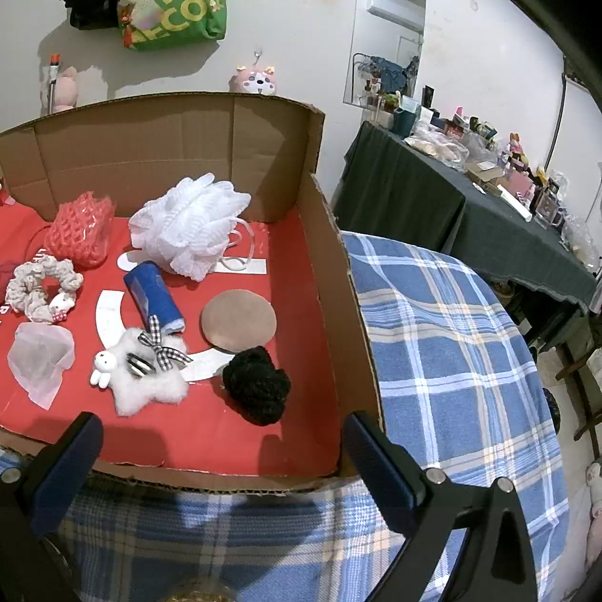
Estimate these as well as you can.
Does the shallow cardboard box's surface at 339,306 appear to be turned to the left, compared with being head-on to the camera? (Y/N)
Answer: Y
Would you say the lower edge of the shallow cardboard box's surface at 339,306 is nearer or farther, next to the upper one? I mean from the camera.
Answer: nearer
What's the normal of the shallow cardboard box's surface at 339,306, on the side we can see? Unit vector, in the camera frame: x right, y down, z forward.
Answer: x=-0.96, y=-0.10, z=-0.26
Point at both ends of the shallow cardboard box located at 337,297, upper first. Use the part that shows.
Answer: 301,175 and 358,422
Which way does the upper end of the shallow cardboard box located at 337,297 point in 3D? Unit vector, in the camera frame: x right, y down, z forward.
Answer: x=-0.09, y=-0.76, z=0.65
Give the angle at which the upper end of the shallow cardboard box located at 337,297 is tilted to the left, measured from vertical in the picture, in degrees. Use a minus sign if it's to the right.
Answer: 13
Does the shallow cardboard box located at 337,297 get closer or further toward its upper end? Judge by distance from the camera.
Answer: further
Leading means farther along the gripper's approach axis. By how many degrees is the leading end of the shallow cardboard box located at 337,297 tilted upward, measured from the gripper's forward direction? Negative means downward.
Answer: 40
